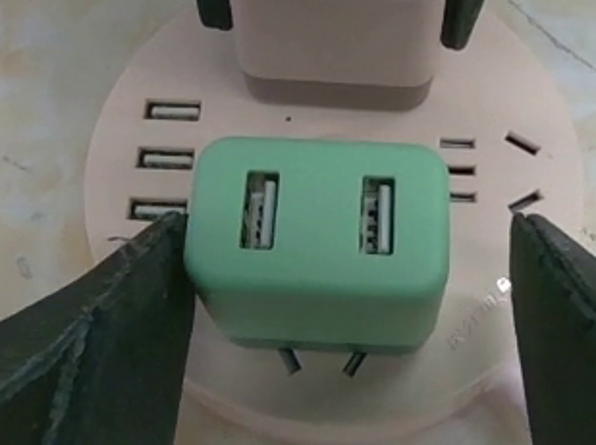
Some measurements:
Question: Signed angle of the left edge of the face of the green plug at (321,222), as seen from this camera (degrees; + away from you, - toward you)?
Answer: 3

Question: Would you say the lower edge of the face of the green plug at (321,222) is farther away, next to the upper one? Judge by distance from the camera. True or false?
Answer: False

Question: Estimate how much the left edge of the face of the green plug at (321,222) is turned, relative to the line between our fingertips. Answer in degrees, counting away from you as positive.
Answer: 1

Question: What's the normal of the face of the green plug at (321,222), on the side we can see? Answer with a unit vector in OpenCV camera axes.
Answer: [-0.07, -0.29, -0.95]

